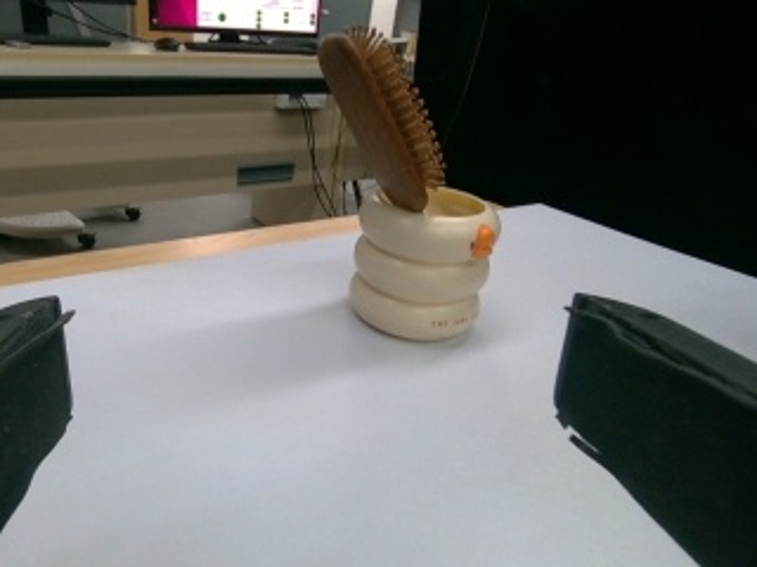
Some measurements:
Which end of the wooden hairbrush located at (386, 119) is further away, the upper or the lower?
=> lower
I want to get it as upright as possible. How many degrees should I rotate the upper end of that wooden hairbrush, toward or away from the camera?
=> turn it away from the camera by 5°
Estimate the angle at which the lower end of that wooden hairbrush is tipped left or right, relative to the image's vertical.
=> right by 27°
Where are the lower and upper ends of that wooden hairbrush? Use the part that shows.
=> (430, 205) and (339, 28)
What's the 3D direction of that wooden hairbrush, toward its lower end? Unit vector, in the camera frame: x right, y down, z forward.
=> [0.45, 0.78, 0.43]
